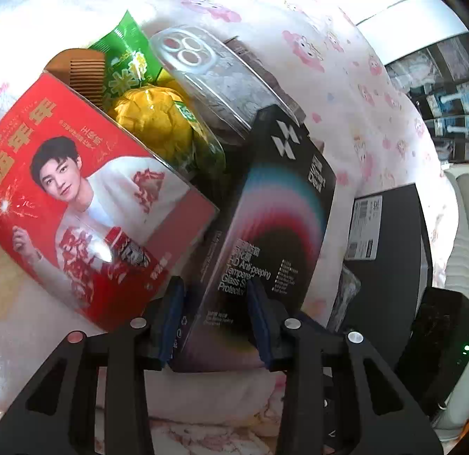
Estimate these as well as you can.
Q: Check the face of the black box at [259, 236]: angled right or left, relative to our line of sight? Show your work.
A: Normal (right, down, forward): [0.58, 0.06, -0.81]
Result: right
